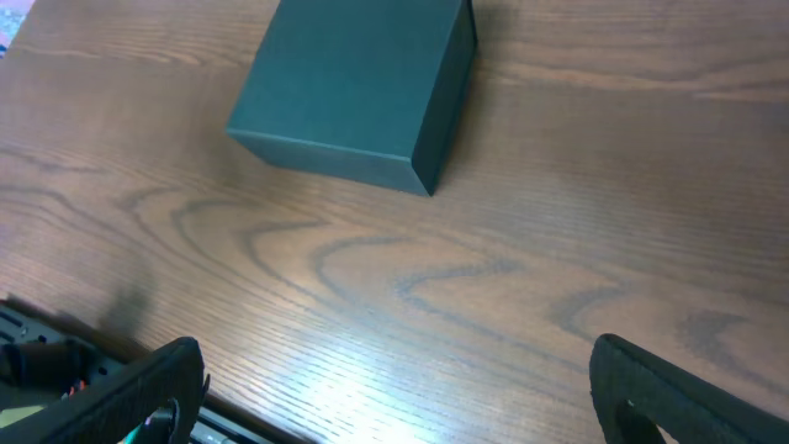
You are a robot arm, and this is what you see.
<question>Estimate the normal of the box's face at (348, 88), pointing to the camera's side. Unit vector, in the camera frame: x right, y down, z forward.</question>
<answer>(-0.31, -0.27, -0.91)</answer>
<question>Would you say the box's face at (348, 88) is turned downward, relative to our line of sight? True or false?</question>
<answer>false</answer>
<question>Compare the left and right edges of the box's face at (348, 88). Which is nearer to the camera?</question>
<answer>right</answer>
